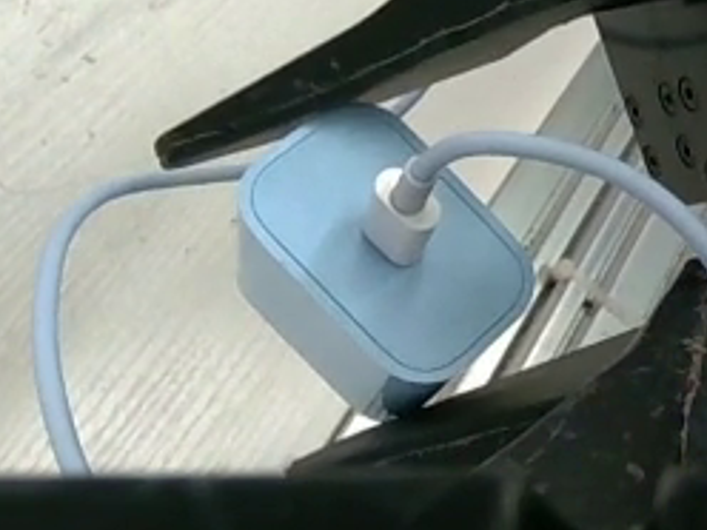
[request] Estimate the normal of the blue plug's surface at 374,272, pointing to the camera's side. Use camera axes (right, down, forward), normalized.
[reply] (0.32, -0.29, -0.90)
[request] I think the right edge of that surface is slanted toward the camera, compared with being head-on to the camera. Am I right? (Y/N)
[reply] N
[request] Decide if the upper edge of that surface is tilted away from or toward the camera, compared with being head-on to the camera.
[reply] Away.
